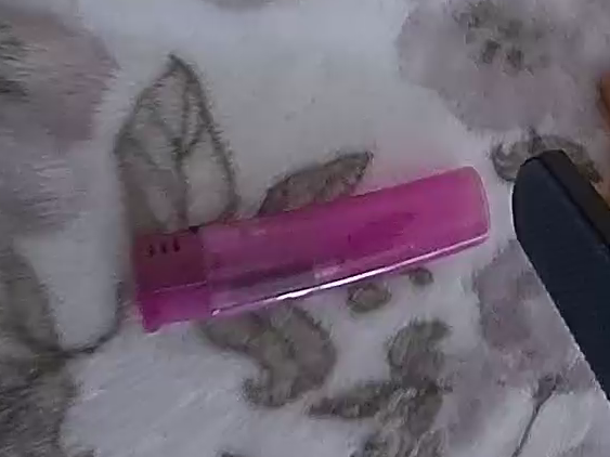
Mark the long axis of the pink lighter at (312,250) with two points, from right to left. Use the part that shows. (486,196) and (135,289)
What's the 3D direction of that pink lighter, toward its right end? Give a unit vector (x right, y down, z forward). (0.93, -0.24, 0.27)
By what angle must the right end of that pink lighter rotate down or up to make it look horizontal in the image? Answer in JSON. {"turn": "down", "degrees": 15}
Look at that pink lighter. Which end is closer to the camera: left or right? Left
